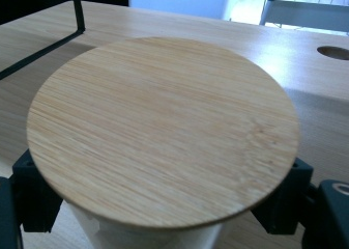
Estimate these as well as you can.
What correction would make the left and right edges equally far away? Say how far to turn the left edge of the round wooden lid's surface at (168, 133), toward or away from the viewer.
turn it 7° away from the viewer
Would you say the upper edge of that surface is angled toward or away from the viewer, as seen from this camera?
away from the viewer
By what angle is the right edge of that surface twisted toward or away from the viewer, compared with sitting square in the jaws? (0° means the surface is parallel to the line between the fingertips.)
3° toward the viewer
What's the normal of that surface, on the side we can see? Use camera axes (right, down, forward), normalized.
(0.11, -0.67, -0.73)
